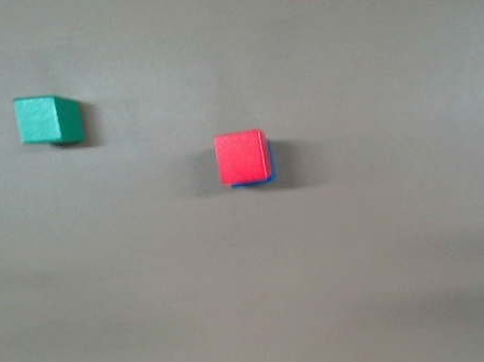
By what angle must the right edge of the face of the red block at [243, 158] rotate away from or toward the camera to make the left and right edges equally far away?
turn it 15° away from the camera
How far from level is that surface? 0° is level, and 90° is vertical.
8°
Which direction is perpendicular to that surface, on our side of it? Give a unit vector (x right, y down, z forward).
x=-0.27, y=0.13, z=-0.95
